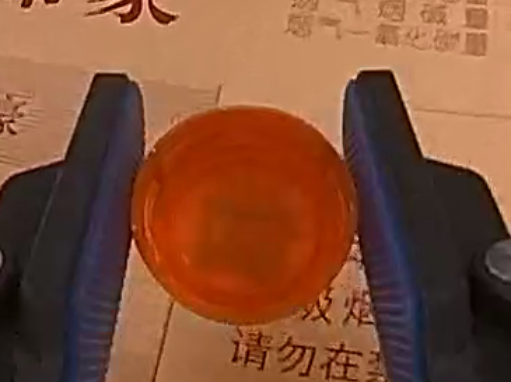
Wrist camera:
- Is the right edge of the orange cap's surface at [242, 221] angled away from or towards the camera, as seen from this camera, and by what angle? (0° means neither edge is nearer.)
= towards the camera by 4 deg
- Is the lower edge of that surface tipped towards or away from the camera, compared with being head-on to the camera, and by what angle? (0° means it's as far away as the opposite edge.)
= away from the camera by 7 deg
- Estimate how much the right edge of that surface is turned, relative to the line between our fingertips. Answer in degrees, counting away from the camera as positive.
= -3
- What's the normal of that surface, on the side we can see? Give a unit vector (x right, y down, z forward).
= x=-0.05, y=0.09, z=-0.99
